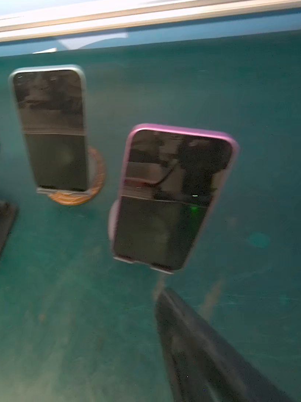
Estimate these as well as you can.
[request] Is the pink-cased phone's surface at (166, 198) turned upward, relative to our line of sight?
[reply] No
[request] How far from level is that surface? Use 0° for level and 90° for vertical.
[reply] 63°
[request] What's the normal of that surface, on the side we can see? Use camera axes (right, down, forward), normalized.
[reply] [-0.02, 0.67, -0.75]
